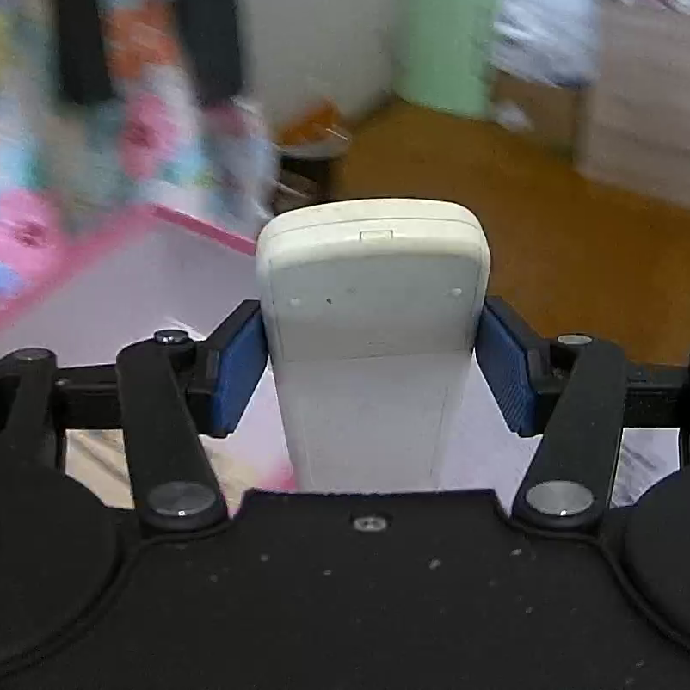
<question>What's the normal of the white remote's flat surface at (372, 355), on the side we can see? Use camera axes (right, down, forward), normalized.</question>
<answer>(0.01, 0.62, -0.78)</answer>
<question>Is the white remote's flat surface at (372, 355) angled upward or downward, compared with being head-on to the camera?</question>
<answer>Downward.</answer>
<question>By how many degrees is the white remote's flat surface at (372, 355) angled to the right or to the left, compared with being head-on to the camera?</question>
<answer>To the right by 3 degrees.</answer>
